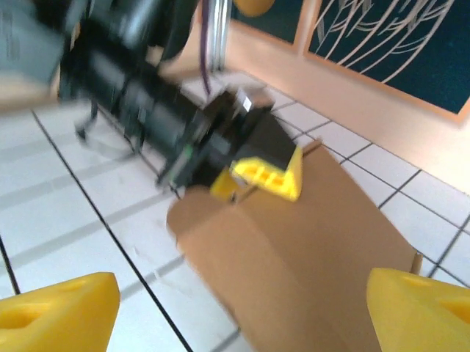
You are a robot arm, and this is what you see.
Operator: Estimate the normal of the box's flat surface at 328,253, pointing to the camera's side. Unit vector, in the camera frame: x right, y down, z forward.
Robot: [0.48, -0.55, -0.68]
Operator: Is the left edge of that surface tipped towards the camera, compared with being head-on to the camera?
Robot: Yes.
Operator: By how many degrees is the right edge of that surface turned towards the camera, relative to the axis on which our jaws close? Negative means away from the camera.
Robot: -30
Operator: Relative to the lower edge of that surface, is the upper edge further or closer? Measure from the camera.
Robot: Further.
